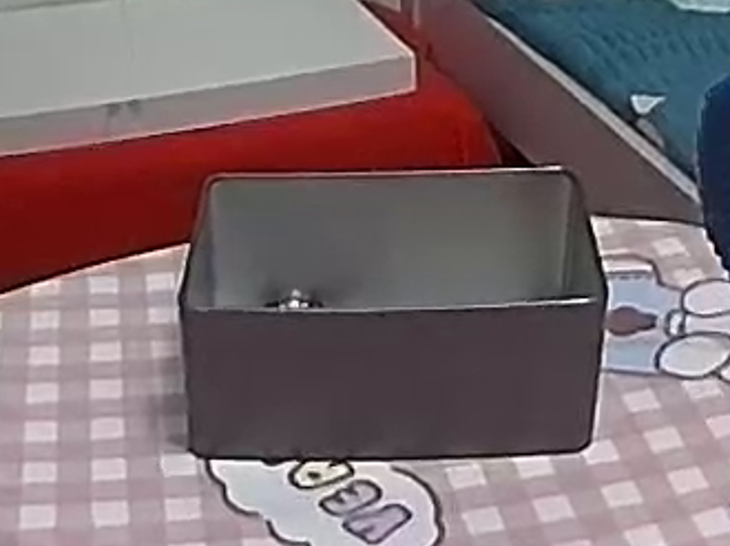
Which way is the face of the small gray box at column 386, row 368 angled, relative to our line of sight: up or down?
Down.
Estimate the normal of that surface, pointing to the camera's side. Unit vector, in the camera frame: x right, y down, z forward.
(-0.01, 0.55, -0.84)
